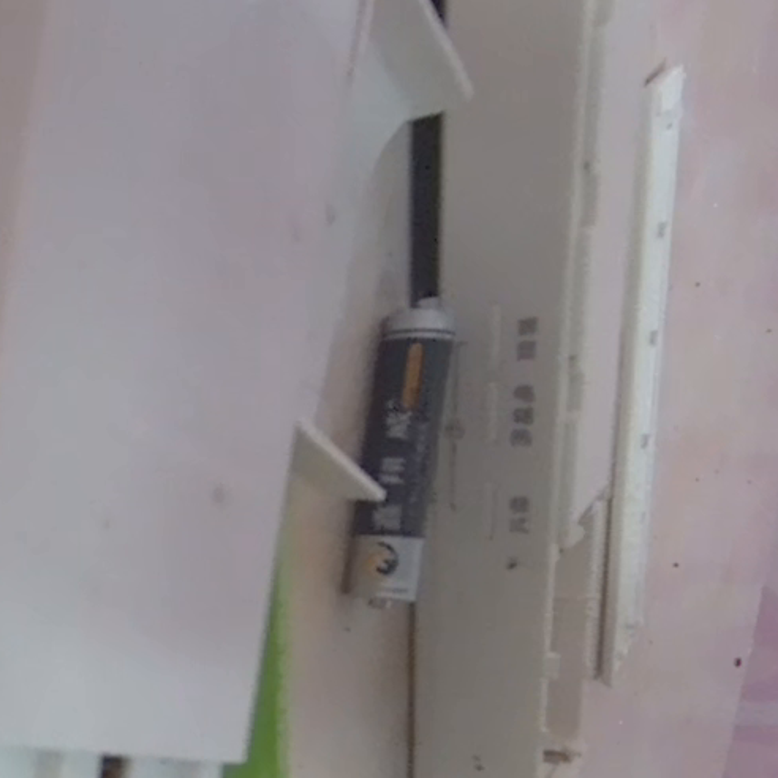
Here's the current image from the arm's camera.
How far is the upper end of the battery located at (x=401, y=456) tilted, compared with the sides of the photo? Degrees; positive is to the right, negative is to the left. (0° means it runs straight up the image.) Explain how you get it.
Ends: upper (x=422, y=299); lower (x=382, y=604)
Result: 7

